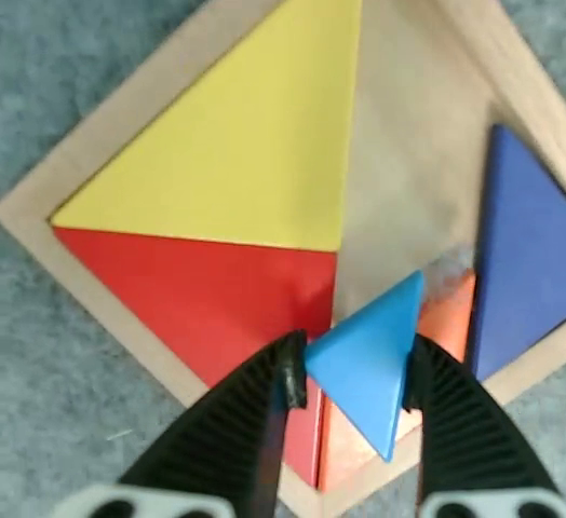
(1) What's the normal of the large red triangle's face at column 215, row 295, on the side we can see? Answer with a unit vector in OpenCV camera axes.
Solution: (-0.14, 0.27, -0.95)
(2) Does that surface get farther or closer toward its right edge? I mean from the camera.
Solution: Closer
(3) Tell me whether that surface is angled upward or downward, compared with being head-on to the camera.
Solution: Downward
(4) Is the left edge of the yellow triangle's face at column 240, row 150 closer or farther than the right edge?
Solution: Farther
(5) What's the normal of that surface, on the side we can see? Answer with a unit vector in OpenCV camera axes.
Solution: (-0.15, 0.24, -0.96)
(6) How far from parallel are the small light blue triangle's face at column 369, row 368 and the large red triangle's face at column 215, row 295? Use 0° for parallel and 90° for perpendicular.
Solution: 13°
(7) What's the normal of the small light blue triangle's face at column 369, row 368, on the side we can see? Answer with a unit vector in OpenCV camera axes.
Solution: (-0.17, 0.05, -0.98)
